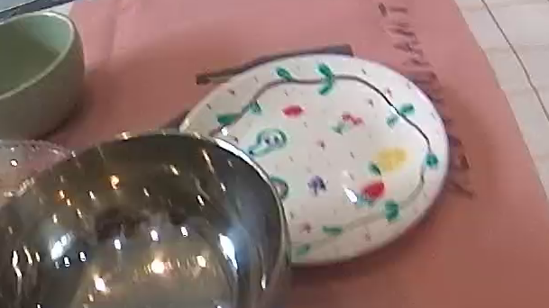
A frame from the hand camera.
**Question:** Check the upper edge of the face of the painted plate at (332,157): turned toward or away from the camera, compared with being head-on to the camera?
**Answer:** Away.

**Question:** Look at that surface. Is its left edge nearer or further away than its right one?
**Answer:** Further away.

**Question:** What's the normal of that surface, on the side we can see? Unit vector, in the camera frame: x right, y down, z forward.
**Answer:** x=-0.18, y=-0.71, z=-0.68

